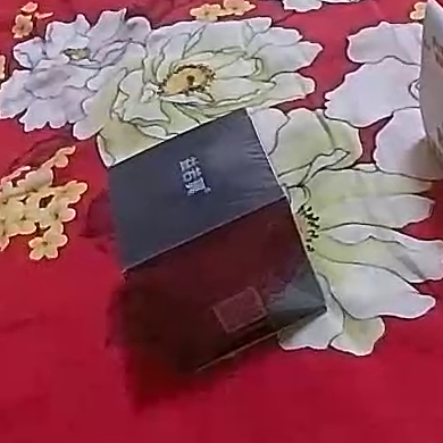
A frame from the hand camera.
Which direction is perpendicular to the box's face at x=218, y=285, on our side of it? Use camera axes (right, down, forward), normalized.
[0.21, 0.58, -0.79]
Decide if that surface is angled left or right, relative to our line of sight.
right
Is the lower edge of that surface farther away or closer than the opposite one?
farther away
